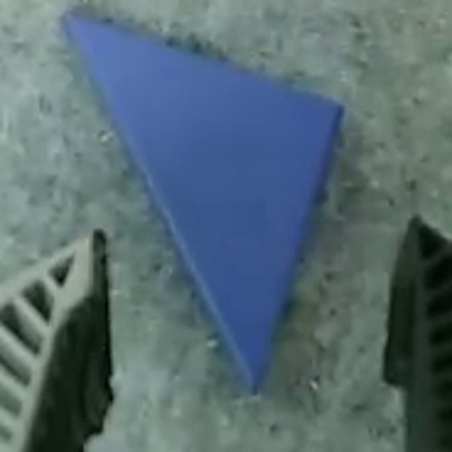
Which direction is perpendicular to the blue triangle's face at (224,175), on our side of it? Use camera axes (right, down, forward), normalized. x=0.11, y=-0.11, z=-0.99
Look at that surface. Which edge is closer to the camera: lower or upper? lower
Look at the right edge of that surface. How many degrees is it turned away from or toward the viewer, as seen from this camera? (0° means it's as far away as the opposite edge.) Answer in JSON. {"direction": "away", "degrees": 6}
